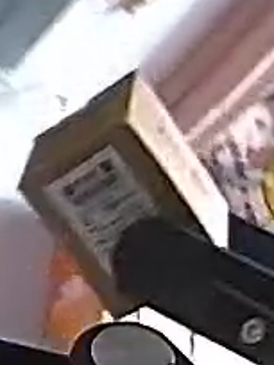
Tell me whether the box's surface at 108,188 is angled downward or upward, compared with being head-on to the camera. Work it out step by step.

Normal (right, down, forward): x=-0.04, y=0.53, z=-0.85
Result: down

